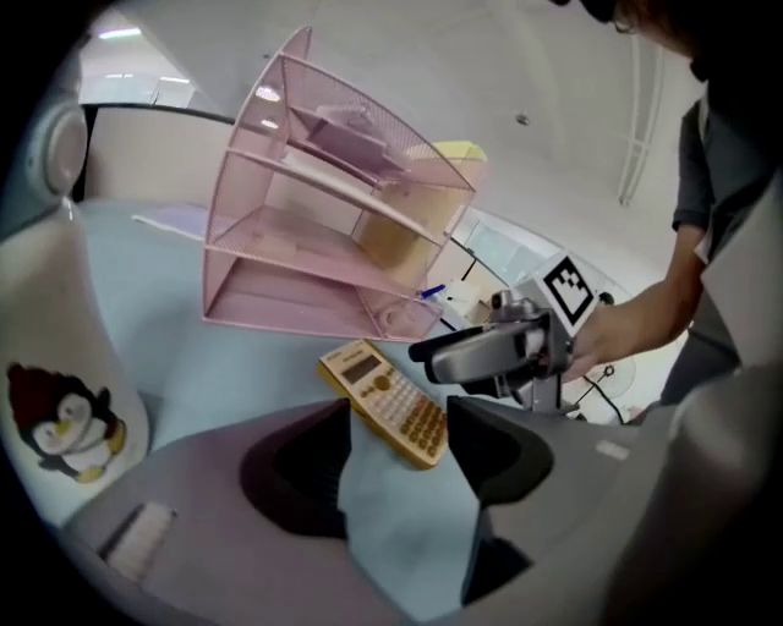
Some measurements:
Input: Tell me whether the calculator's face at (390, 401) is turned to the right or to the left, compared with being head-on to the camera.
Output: right
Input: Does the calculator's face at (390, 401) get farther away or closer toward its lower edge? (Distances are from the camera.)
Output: closer
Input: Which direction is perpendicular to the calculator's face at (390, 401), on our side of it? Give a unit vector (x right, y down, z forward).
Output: x=0.44, y=-0.80, z=-0.40
